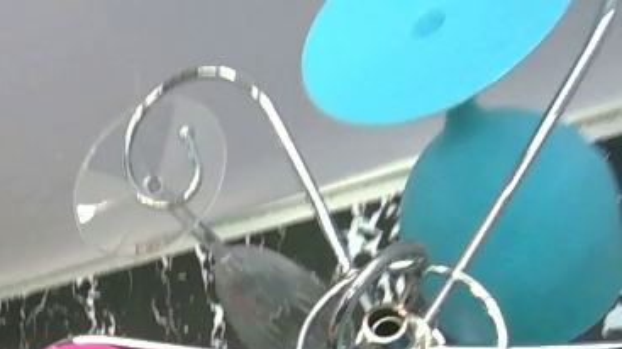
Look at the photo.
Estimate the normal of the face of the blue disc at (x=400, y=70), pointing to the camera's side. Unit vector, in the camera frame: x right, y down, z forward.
x=-0.31, y=-0.57, z=-0.76

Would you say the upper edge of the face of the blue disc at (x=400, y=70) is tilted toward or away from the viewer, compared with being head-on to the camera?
Away from the viewer.

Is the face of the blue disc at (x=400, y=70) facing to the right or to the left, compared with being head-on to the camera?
To the left.

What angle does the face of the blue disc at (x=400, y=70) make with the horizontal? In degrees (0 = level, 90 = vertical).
6 degrees.

